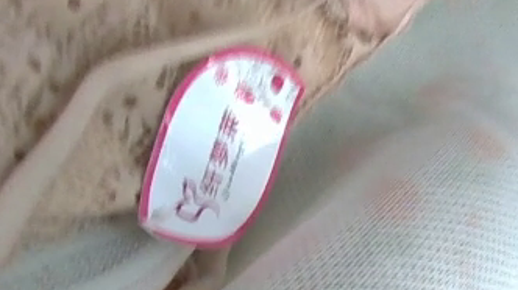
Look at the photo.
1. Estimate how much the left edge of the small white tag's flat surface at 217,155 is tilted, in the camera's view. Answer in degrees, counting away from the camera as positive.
-44
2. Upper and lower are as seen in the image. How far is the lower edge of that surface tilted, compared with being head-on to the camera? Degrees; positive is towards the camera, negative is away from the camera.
-10
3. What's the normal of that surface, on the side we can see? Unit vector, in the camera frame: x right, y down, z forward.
(0.72, 0.12, -0.68)
